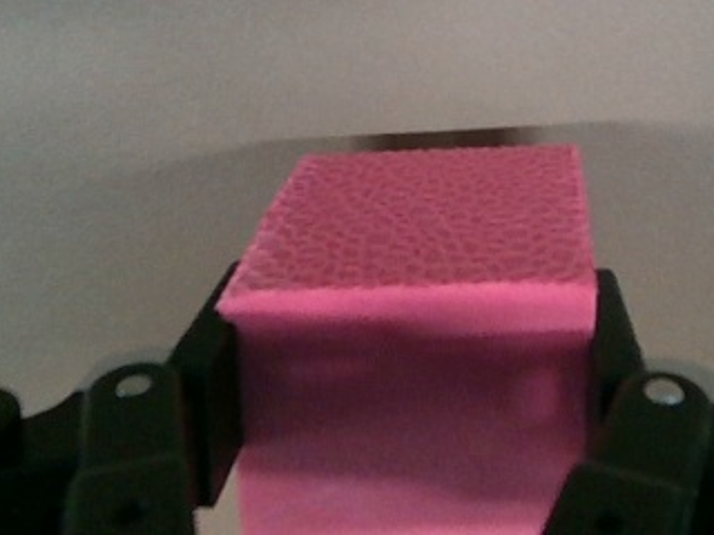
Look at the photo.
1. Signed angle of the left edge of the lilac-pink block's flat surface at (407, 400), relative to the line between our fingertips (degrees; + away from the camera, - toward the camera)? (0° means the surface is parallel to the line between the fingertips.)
1
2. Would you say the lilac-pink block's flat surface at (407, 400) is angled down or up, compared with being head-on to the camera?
down
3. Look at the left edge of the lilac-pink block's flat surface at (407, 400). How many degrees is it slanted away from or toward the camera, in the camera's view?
6° away from the camera
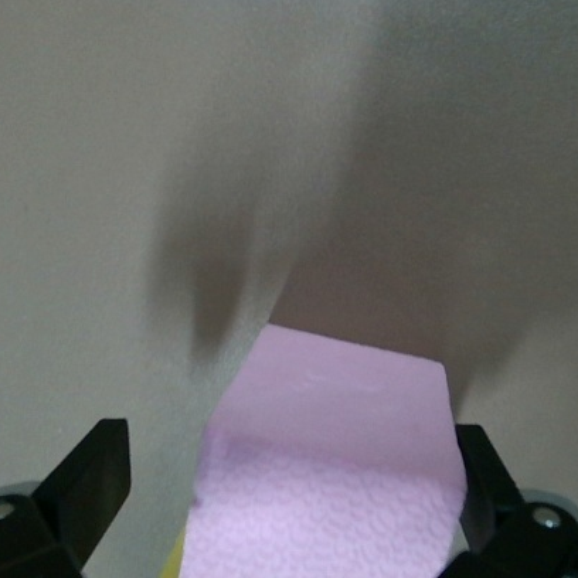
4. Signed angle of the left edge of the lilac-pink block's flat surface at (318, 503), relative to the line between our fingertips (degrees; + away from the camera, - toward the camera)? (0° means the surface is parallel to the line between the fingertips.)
7
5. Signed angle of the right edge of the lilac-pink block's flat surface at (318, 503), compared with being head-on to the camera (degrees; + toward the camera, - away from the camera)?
9
